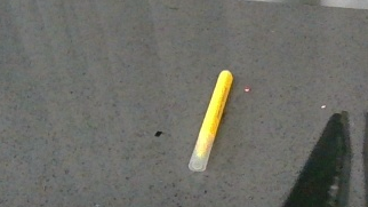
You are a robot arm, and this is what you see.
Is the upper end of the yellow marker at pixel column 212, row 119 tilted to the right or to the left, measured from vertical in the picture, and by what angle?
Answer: 19° right
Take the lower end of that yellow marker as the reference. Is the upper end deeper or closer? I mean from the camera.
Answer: deeper
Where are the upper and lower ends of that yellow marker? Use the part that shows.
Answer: column 228, row 70 and column 194, row 171
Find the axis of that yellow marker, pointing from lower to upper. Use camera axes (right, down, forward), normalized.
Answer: (0.27, -0.67, 0.69)
